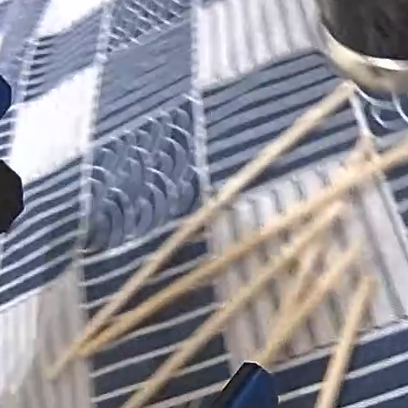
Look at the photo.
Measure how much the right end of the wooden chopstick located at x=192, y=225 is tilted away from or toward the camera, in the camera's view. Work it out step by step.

Ends: right x=352, y=86; left x=49, y=378
Axis, left to right (right, down, forward): x=0.74, y=-0.66, z=-0.07
Result: Toward by 8 degrees.

